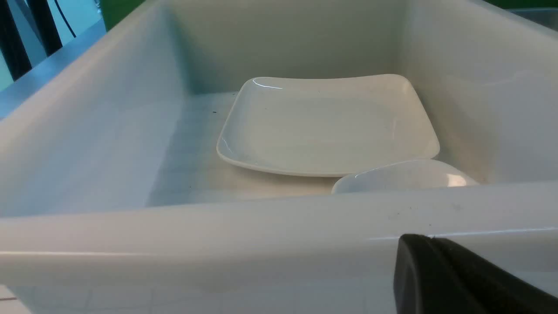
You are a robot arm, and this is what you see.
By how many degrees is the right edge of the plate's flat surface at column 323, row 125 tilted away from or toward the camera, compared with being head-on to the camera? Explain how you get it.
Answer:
Normal (right, down, forward): [-0.07, -0.82, -0.56]
Result: 1° toward
